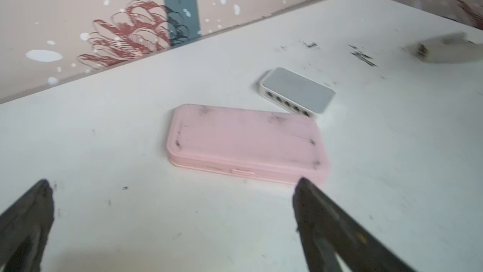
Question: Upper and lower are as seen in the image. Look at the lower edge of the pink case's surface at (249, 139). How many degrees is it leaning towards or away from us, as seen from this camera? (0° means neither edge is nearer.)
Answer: 37 degrees towards

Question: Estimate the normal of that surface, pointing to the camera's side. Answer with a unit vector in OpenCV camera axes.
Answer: x=0.09, y=-0.60, z=-0.79

